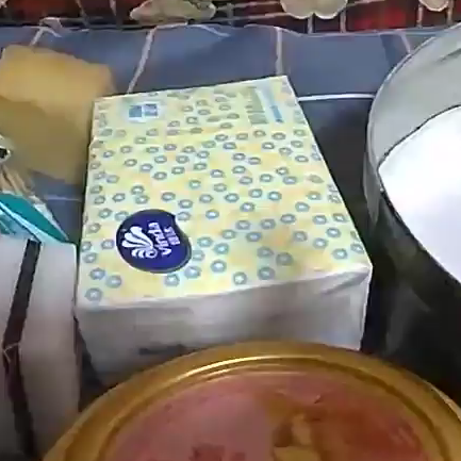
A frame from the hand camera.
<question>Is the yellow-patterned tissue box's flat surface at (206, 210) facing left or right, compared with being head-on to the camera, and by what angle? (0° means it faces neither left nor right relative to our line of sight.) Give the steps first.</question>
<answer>Normal (right, down, forward): [-0.05, -0.71, -0.70]
Result: Left by 6°</answer>
